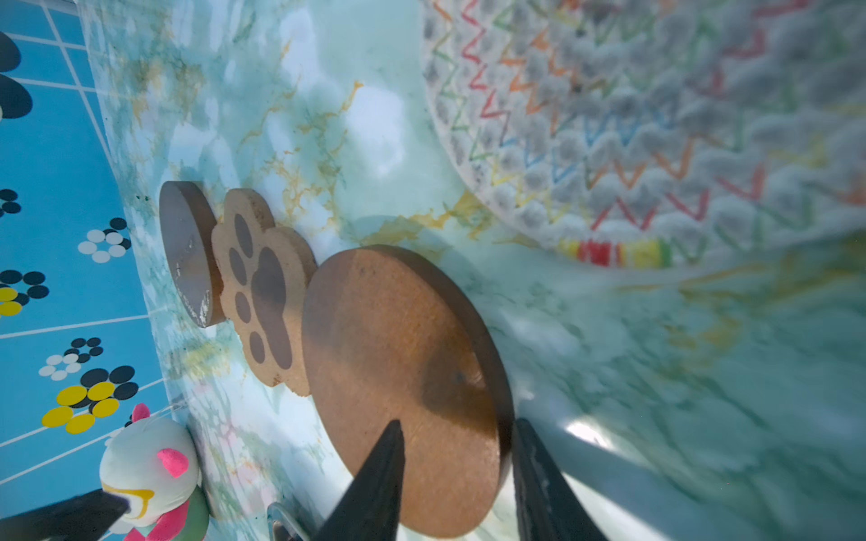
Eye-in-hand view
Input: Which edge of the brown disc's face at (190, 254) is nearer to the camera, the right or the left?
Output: Right.
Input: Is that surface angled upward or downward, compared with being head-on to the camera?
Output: Down.
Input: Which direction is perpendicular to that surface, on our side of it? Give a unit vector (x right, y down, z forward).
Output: x=-0.60, y=0.21, z=-0.77
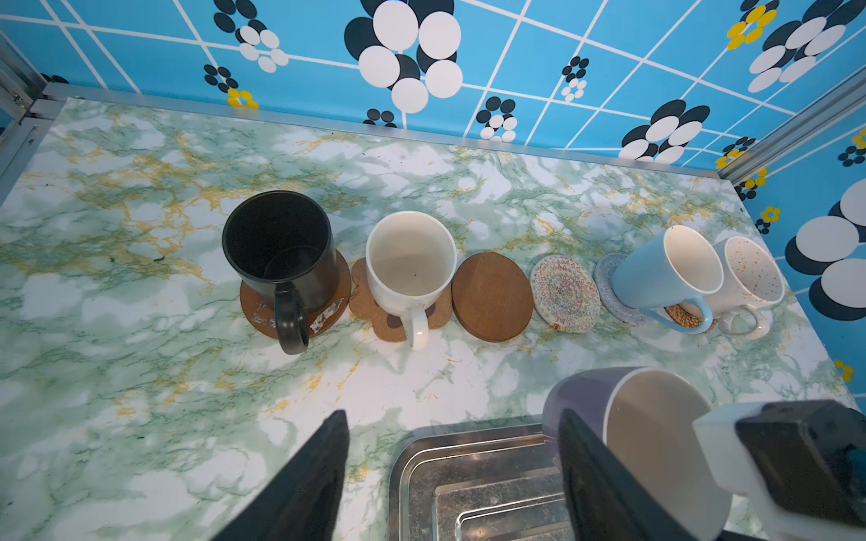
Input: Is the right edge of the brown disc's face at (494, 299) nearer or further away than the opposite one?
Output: Further away.
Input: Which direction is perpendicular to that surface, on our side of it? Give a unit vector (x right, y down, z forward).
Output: x=0.19, y=-0.39, z=-0.90
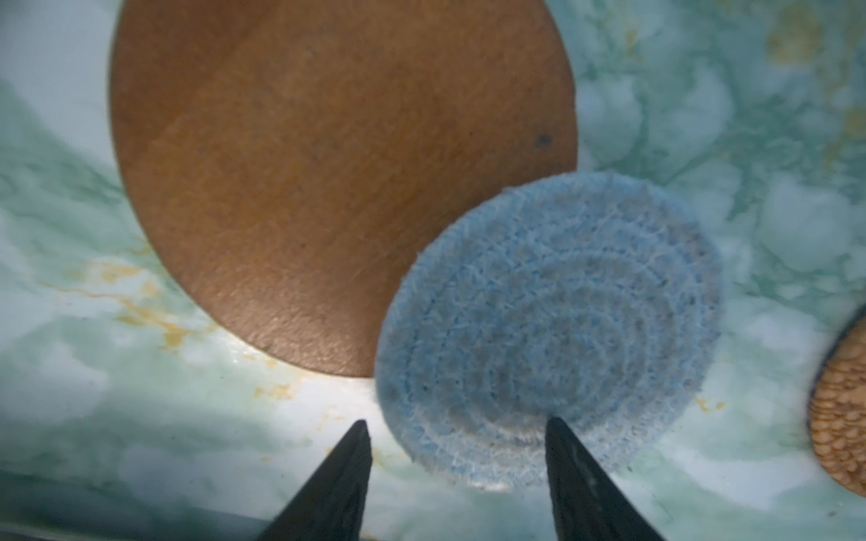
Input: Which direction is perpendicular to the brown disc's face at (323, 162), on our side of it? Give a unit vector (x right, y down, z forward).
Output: x=-0.03, y=0.30, z=-0.95
